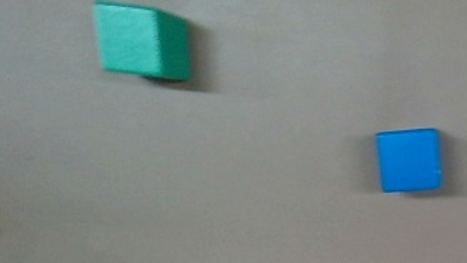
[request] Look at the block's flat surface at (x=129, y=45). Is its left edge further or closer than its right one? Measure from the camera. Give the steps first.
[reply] Normal (right, down, forward): [-0.38, 0.02, -0.92]
Result: further
